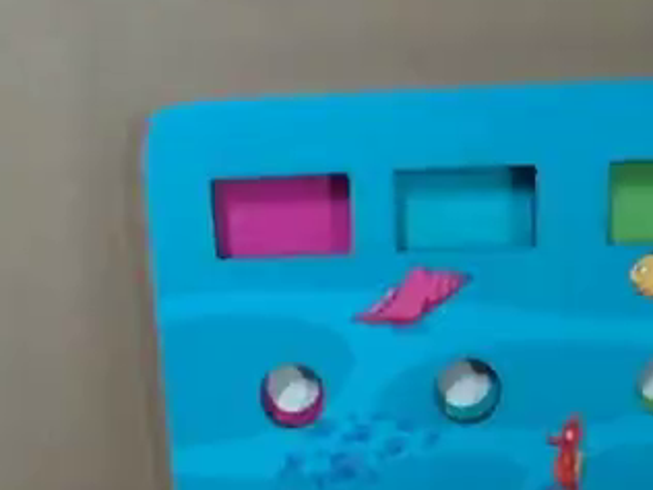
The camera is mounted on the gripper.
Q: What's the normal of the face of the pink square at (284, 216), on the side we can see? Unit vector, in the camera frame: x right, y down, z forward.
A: (-0.06, -0.02, -1.00)
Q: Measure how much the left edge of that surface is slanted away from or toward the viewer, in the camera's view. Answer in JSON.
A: {"direction": "away", "degrees": 7}
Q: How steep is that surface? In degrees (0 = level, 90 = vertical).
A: 2°
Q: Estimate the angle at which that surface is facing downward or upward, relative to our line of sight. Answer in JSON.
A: {"direction": "up", "degrees": 3}
